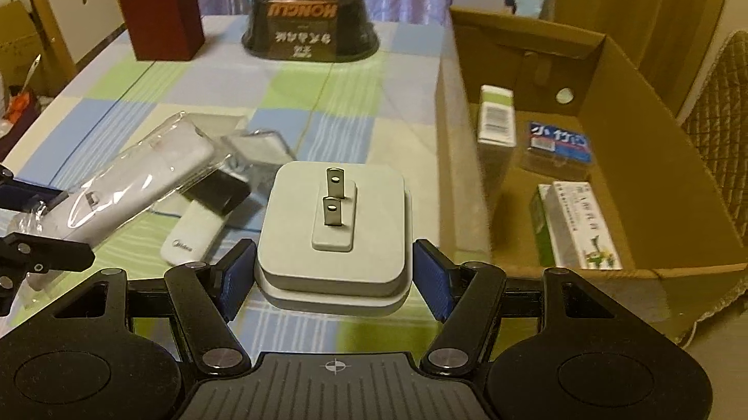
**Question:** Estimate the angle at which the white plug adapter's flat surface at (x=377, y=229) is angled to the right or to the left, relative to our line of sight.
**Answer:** To the right by 3°.

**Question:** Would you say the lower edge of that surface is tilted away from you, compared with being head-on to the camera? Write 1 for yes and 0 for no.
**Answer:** 0

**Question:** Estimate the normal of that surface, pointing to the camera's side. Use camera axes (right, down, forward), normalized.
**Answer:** (0.03, -0.54, -0.84)

